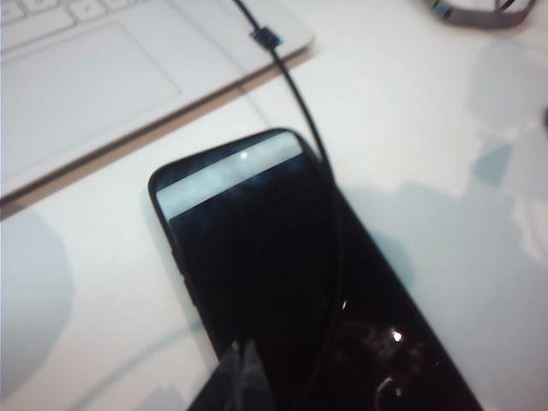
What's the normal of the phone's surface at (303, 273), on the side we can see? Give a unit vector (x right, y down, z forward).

[0.10, -0.46, -0.88]

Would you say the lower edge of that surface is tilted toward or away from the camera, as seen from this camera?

Toward.

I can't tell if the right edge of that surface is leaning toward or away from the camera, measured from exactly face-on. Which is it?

Away.

